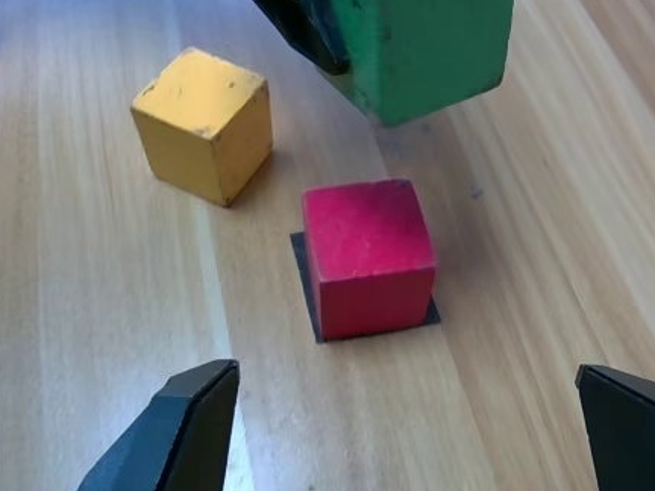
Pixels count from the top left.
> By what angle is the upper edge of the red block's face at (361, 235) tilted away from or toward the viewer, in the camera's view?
38° away
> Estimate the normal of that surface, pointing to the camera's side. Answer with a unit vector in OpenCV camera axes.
[-0.02, -0.61, -0.79]
